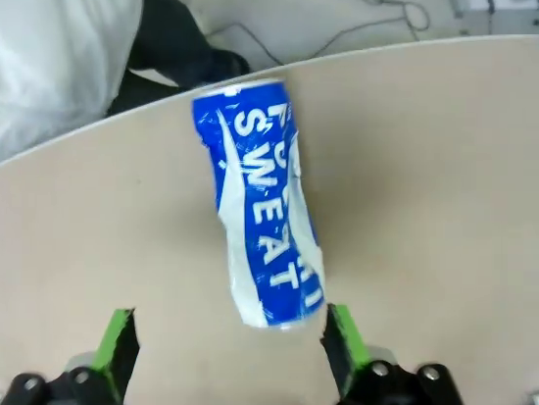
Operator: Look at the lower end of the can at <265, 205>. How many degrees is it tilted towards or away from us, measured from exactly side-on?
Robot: Away by 11°.
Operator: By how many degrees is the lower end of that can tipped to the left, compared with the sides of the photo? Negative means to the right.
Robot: -9
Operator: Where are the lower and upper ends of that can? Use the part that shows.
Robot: <283, 328> and <243, 82>
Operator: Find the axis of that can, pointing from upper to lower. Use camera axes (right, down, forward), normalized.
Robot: [0.16, 0.98, 0.16]
